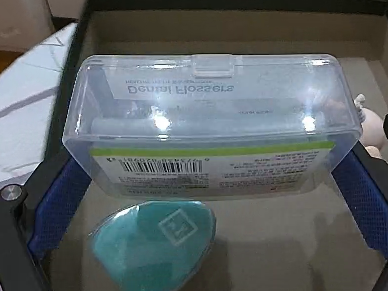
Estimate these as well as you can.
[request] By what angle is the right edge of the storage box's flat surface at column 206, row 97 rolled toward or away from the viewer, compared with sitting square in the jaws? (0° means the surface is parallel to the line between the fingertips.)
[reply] away from the viewer by 1 deg
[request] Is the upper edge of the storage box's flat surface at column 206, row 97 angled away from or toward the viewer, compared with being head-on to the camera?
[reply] away from the viewer
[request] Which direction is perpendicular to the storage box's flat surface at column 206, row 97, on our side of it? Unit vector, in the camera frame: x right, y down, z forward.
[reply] [-0.02, -0.29, -0.96]
